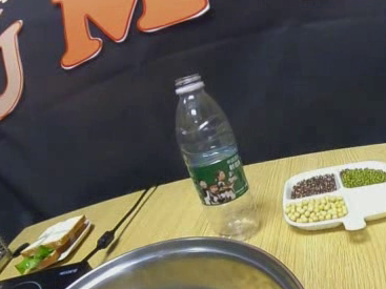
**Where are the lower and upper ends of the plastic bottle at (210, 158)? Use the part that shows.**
(239, 240) and (187, 76)

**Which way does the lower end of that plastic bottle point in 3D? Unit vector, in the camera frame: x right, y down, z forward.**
(0.30, 0.95, 0.08)

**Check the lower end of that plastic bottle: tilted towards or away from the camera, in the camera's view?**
away

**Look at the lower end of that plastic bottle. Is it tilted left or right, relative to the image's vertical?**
right

